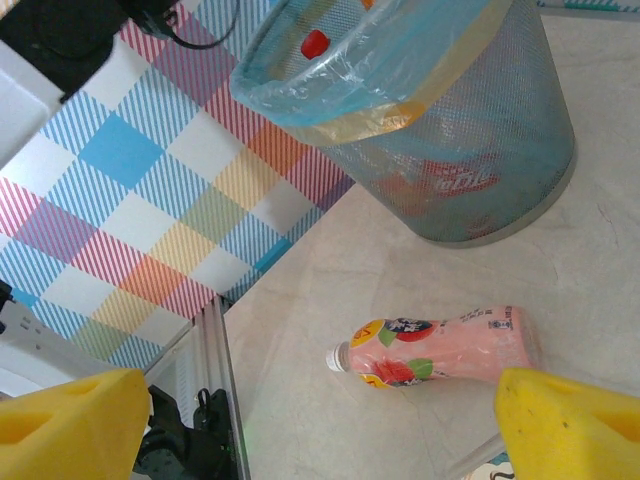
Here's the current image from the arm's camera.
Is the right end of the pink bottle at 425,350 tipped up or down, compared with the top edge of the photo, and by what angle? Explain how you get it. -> Ends: right 535,339; left 326,361
Result: 6° up.
